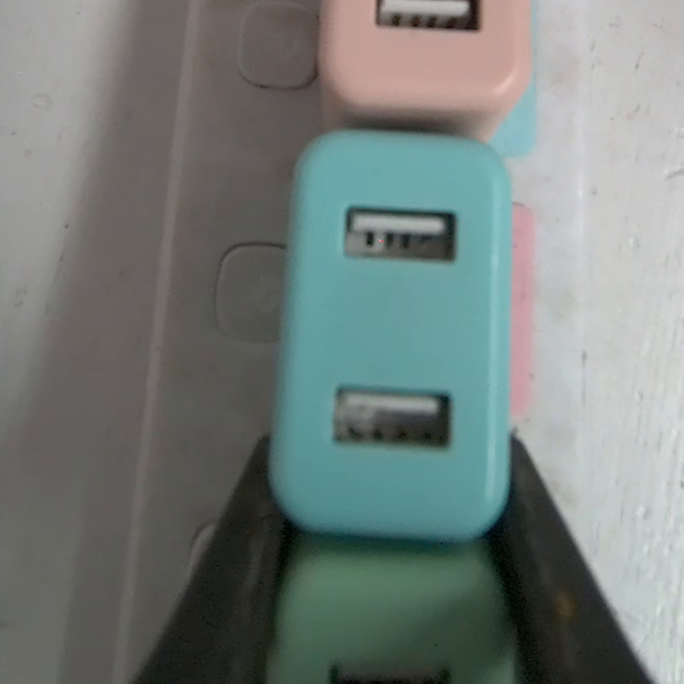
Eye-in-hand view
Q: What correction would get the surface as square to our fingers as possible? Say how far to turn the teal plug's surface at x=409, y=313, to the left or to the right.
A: 0 degrees
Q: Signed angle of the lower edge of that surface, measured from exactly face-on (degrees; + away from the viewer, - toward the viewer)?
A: 4
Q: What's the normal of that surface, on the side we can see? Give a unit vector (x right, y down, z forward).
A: [-0.05, 0.10, -0.99]
